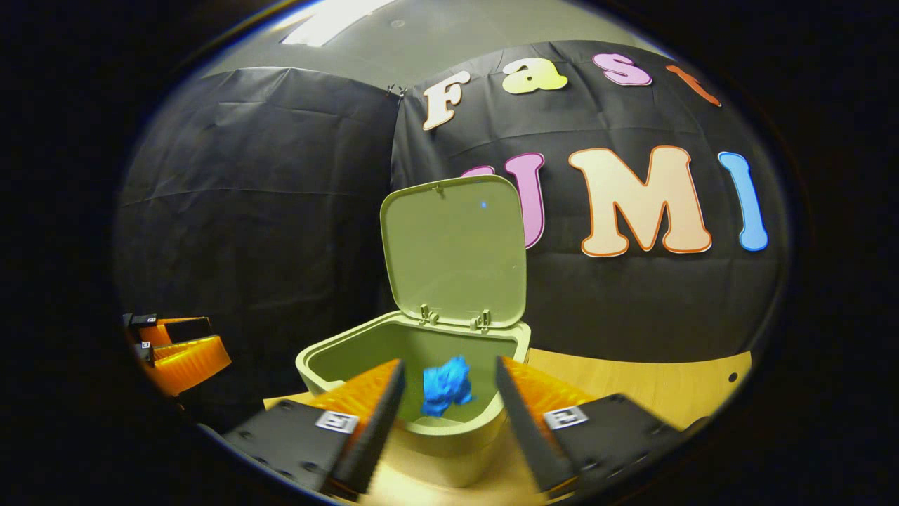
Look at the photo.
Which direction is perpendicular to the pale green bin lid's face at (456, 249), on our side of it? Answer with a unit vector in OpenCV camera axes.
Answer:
[-0.38, 0.20, -0.90]
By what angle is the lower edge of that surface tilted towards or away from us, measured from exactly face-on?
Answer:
away by 12°
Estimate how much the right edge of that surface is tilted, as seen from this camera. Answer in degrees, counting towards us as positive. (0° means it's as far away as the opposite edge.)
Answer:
21
